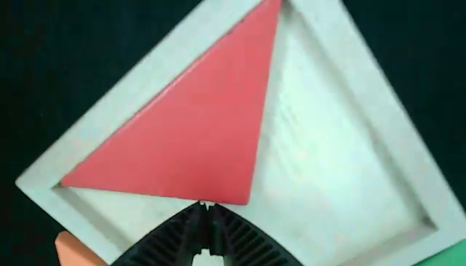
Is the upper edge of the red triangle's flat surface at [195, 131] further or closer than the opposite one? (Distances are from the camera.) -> closer
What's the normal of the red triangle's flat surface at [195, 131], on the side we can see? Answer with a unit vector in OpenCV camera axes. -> [-0.01, 0.30, -0.95]
